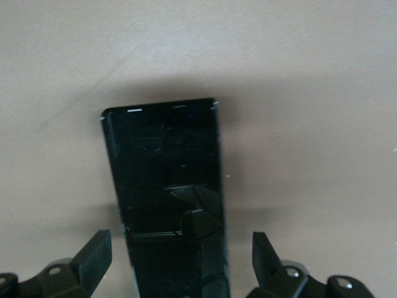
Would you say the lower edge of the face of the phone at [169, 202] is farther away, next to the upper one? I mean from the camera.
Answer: yes
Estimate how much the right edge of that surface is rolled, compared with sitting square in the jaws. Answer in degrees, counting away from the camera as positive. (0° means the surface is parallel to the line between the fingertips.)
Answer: 2
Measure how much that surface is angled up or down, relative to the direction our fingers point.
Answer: down by 10 degrees
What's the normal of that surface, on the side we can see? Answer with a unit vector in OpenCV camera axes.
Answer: x=0.03, y=0.29, z=-0.96
